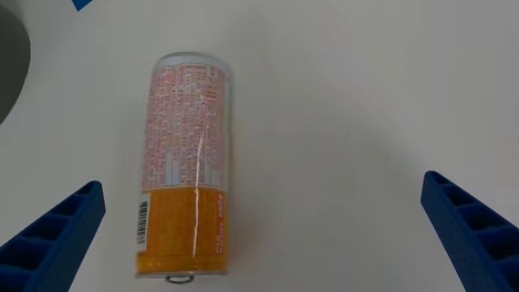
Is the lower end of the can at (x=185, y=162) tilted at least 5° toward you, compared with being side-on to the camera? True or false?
True.
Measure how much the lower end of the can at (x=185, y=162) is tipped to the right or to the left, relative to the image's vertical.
2° left.
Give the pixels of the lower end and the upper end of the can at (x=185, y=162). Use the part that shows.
(x=182, y=282) and (x=189, y=53)
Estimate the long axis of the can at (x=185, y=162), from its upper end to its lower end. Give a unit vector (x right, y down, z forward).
(0.04, 0.96, -0.26)
